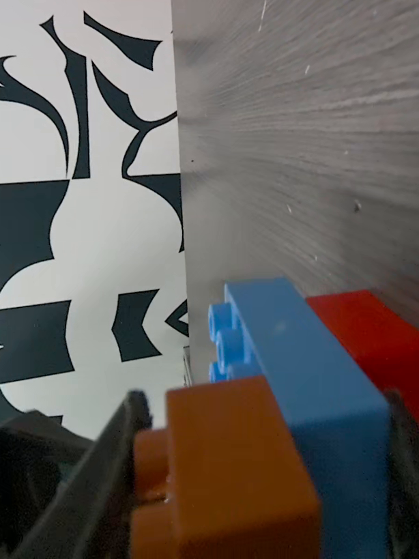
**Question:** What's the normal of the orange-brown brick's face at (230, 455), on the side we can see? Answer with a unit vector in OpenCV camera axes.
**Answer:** [-0.03, -0.91, -0.41]

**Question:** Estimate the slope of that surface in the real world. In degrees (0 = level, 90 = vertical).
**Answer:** 89°.

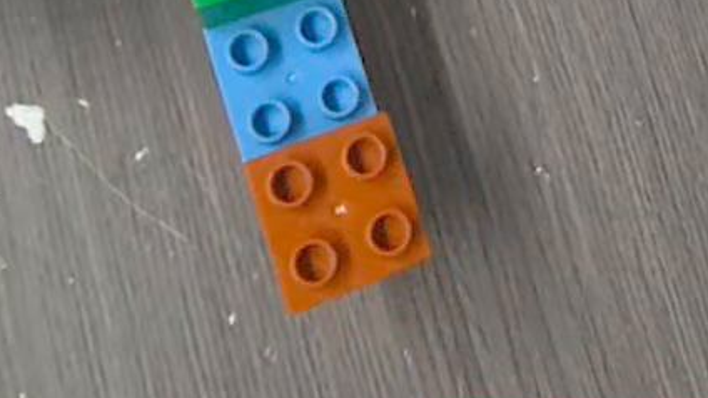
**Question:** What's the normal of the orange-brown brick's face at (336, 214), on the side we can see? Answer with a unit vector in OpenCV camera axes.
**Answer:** [0.06, -0.09, -0.99]

